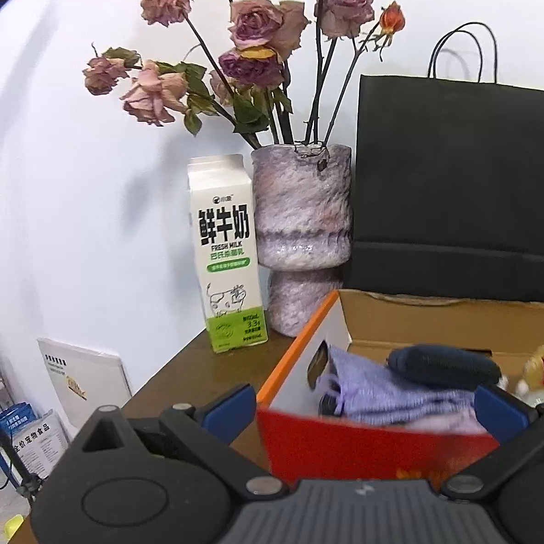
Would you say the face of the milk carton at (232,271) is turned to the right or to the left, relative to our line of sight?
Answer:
To the right.
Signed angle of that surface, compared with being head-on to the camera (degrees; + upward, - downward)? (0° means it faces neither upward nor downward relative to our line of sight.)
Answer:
-12
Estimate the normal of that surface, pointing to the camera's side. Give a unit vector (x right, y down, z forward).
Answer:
(0.29, 0.21, -0.93)
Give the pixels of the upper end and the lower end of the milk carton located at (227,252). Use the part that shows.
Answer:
(221,155) and (239,348)
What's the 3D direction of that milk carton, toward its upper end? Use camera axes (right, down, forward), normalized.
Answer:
(-0.08, -0.97, -0.23)
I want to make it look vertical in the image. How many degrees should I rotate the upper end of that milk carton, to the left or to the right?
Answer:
Turn it to the right by 5 degrees.
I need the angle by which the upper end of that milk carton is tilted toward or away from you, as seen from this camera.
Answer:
Toward me by 10 degrees.
